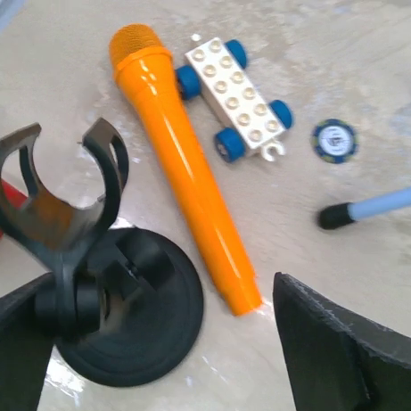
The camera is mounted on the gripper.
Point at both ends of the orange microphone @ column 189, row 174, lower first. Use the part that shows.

column 249, row 311 and column 123, row 27

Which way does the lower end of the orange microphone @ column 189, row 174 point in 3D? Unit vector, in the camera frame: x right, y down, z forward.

[0.40, 0.91, -0.09]

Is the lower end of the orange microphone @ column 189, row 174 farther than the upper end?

No.

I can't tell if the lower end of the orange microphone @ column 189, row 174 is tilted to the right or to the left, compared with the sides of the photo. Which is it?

Right.

